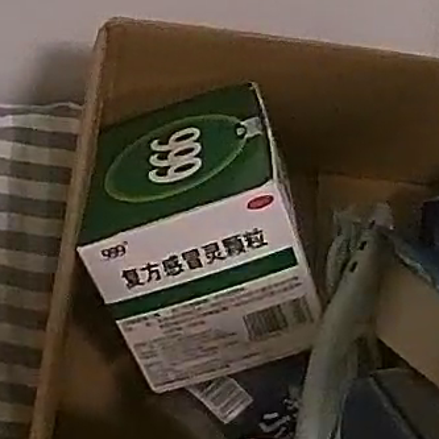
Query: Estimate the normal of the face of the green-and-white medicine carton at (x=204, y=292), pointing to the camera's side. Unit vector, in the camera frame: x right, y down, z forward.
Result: [0.05, 0.53, -0.84]
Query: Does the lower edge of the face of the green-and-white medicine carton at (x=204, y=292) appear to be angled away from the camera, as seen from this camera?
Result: Yep
